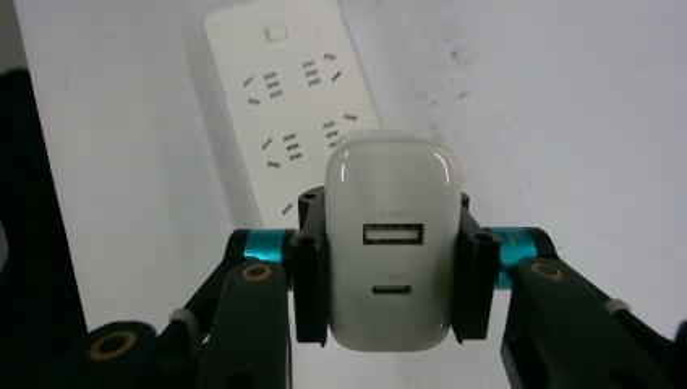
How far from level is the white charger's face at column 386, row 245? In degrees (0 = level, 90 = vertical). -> 18°
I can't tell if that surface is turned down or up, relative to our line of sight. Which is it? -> Down
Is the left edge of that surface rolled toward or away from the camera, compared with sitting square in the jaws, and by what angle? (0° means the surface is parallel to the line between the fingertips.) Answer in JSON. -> {"direction": "away", "degrees": 1}
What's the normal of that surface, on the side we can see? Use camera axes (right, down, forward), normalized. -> x=-0.01, y=0.17, z=-0.99
